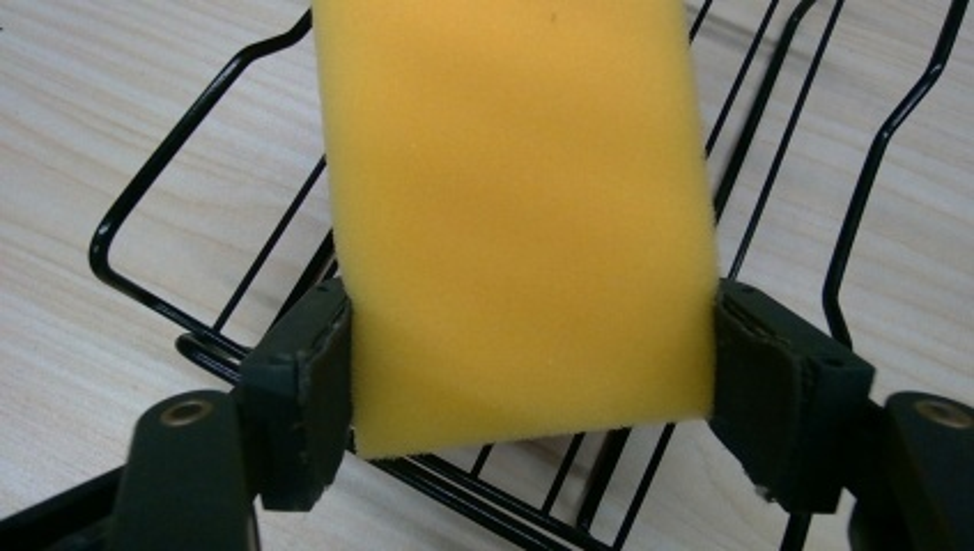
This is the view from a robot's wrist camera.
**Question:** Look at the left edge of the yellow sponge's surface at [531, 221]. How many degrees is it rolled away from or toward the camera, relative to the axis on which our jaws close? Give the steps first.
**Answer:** Normal (right, down, forward): [0.03, -0.02, -1.00]
Line between the fingertips: [1.00, 0.01, 0.01]
Result: 1° toward

